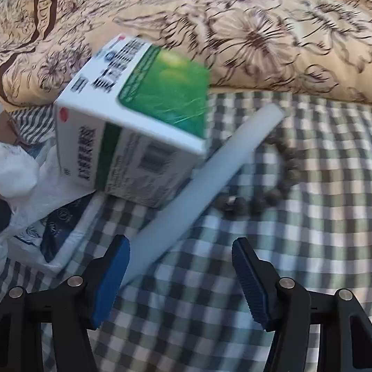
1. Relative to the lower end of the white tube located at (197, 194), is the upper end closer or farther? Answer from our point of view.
farther
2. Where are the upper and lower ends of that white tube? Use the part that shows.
(275, 104) and (116, 281)
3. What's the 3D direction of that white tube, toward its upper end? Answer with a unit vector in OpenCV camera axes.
x=0.66, y=-0.71, z=0.22
